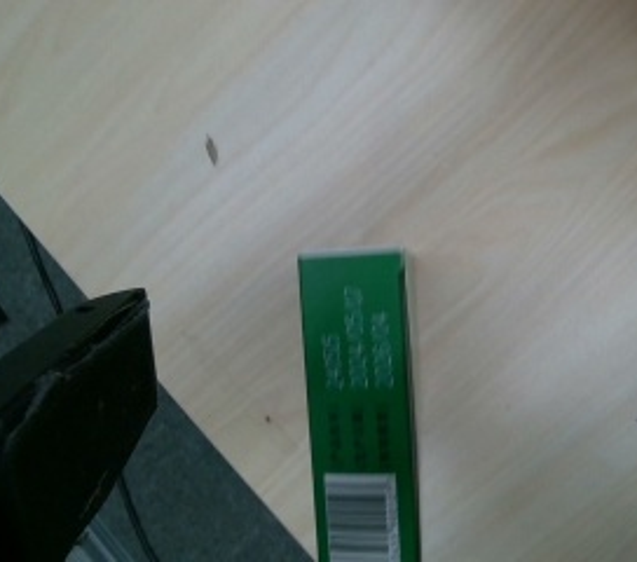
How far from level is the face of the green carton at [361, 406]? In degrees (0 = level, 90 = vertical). 1 degree
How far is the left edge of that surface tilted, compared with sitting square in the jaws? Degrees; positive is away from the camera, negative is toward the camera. 7
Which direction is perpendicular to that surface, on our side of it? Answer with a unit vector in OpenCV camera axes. x=-0.20, y=0.05, z=-0.98
